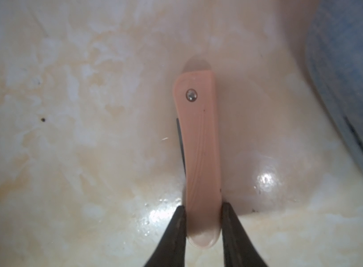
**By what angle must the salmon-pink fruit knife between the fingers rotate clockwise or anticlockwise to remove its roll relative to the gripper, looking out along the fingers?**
turn it 5 degrees clockwise

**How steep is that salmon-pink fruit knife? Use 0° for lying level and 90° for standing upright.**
4 degrees

